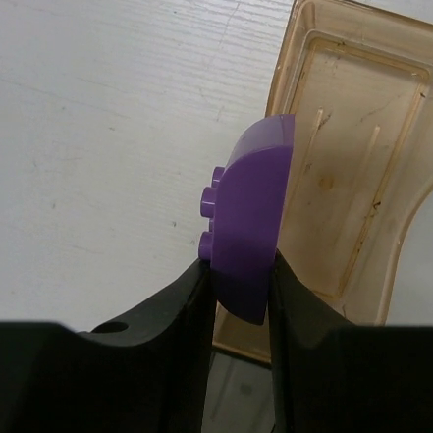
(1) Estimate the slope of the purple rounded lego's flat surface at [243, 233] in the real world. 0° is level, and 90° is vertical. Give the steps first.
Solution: Normal (right, down, forward): [-0.18, 0.42, -0.89]
Up: [-0.22, 0.33, -0.92]
Result: 6°
